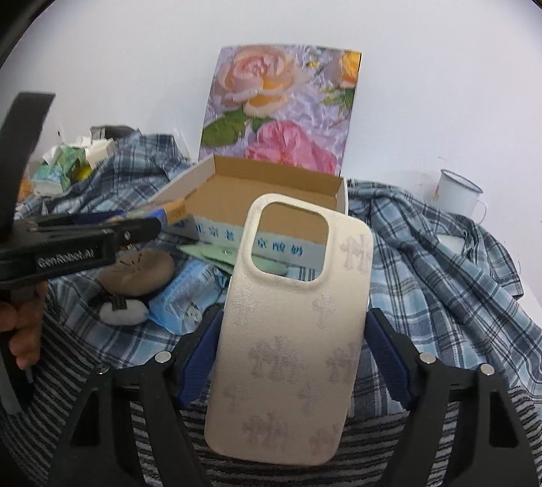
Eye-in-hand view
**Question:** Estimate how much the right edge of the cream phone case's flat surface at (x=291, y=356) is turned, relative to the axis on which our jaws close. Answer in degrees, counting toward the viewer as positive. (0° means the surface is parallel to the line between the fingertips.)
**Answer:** -12

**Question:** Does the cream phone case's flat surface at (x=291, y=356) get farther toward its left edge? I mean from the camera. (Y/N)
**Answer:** N

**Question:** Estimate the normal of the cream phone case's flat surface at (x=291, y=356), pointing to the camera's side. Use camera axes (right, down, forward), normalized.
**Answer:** (0.12, -0.40, -0.91)

